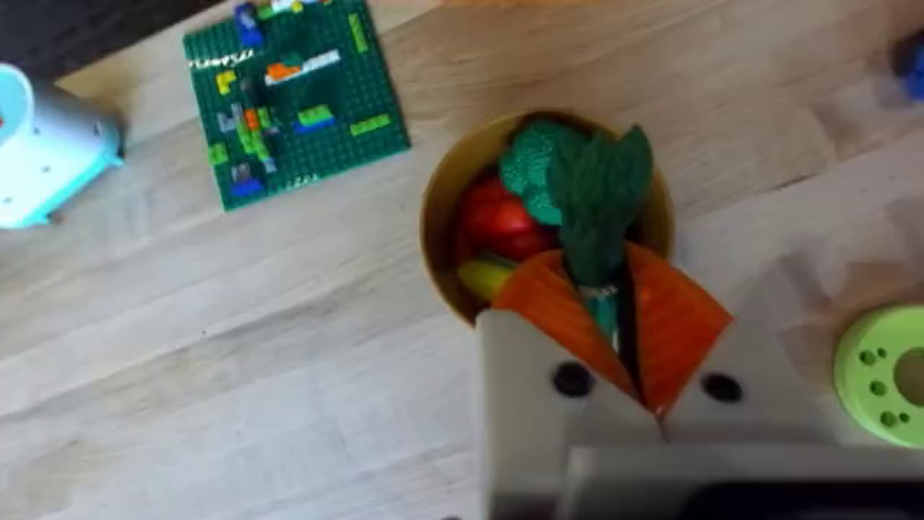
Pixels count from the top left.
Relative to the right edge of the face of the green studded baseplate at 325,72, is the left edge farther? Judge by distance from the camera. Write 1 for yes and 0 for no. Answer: 1
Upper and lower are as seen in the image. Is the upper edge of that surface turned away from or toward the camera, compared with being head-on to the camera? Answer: away
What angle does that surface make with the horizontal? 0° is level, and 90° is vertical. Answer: 2°
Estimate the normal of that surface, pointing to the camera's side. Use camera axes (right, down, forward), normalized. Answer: [-0.14, -0.14, -0.98]
